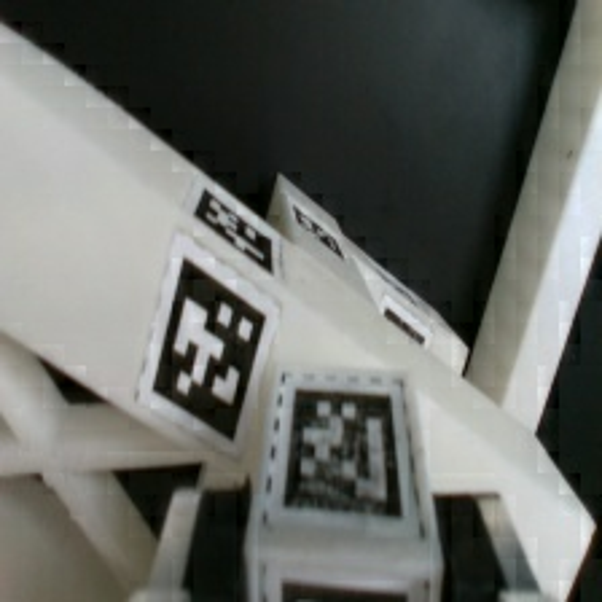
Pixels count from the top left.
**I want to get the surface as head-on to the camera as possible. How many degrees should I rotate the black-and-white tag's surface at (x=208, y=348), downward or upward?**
turn it upward by 19 degrees

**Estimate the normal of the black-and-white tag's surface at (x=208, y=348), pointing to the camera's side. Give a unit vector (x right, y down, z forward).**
(0.10, 0.27, -0.96)

